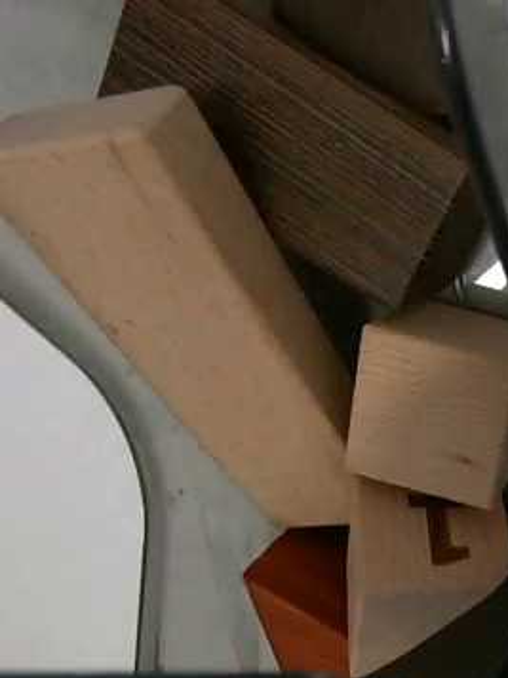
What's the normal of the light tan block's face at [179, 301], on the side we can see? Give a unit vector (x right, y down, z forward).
(-0.36, 0.57, -0.74)

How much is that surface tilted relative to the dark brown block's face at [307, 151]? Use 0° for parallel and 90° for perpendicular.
24 deg

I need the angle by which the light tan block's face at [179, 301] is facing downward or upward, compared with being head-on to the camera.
37 deg downward

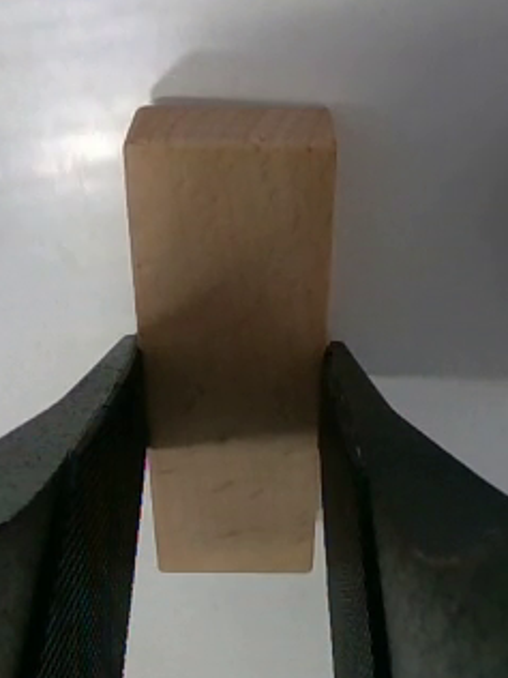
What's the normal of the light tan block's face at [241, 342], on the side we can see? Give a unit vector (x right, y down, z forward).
(0.01, 0.53, -0.84)

